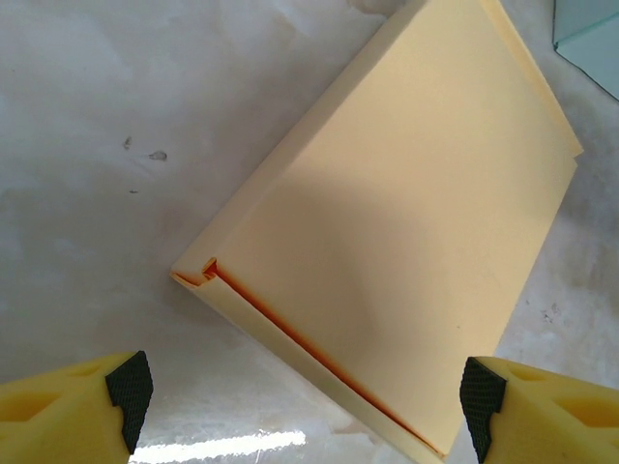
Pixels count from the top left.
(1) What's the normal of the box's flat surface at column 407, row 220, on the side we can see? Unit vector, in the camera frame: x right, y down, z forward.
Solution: [0.51, -0.05, -0.86]
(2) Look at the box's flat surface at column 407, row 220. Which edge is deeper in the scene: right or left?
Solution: The right edge
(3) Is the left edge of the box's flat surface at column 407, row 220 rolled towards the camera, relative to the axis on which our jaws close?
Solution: Yes
